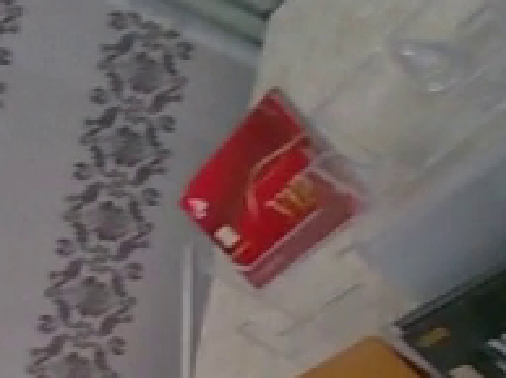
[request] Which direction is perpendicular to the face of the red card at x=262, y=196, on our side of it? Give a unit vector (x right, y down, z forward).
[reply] [-0.62, 0.47, -0.63]
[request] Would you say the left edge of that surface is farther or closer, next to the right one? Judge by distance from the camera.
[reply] farther
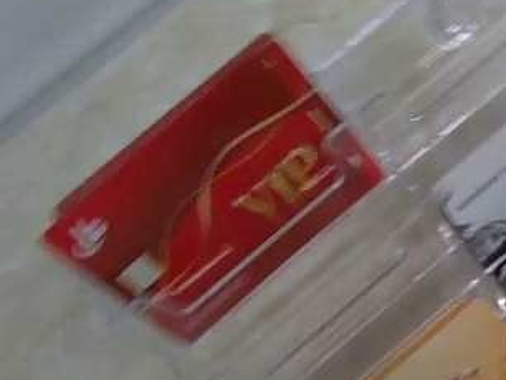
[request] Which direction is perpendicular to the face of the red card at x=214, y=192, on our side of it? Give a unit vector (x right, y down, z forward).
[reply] [0.06, 0.24, -0.97]
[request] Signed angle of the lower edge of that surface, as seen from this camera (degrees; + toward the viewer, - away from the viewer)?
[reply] -14
